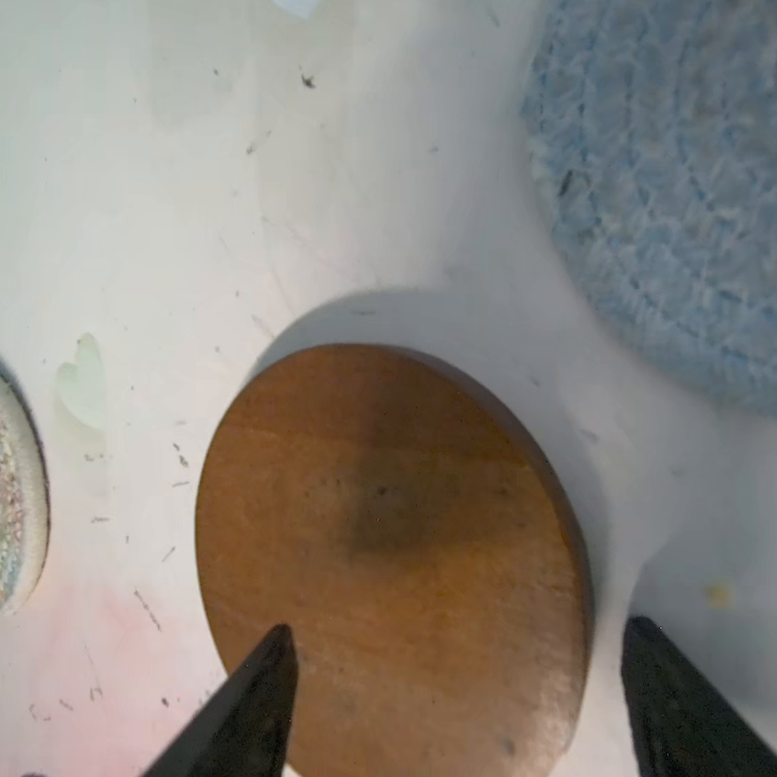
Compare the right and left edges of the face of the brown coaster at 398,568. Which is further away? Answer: the left edge
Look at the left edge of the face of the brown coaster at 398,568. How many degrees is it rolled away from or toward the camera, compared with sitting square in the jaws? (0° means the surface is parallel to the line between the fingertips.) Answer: away from the camera by 24°
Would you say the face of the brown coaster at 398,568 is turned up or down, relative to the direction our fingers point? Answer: up
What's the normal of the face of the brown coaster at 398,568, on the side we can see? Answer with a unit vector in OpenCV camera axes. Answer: (-0.53, 0.07, -0.85)
